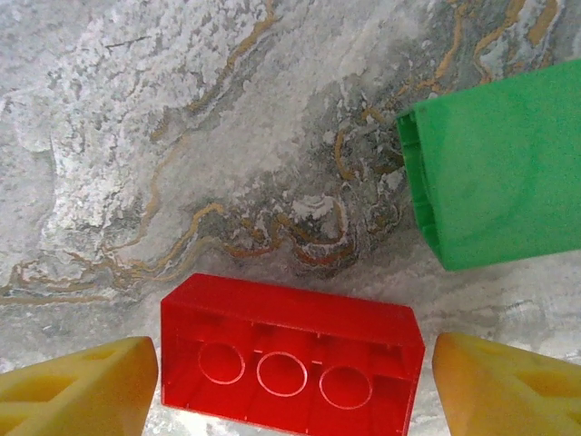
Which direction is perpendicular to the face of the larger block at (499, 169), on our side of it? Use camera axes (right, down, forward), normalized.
[-0.20, 0.21, -0.96]
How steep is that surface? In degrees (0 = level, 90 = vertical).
1°.
